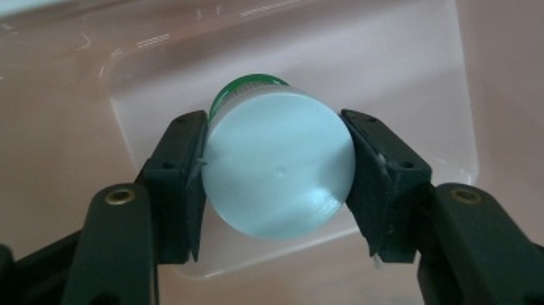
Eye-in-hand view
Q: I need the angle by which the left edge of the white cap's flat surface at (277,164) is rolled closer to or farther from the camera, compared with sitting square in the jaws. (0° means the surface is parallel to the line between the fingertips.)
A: 4° closer
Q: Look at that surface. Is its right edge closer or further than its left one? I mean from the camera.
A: further
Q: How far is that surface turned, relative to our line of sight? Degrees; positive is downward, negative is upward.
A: 18
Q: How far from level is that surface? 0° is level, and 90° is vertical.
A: 3°
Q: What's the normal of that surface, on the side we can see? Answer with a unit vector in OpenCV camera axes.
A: (0.15, 0.27, -0.95)
